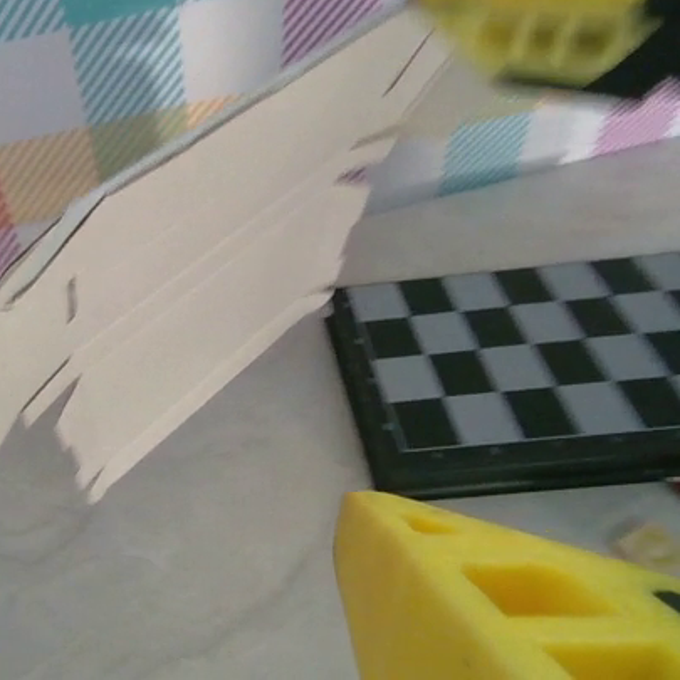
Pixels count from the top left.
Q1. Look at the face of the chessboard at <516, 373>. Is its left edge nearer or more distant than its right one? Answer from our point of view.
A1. nearer

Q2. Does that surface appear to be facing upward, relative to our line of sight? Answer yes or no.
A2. yes

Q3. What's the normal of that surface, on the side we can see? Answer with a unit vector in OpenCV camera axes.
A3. [0.10, -0.63, -0.77]

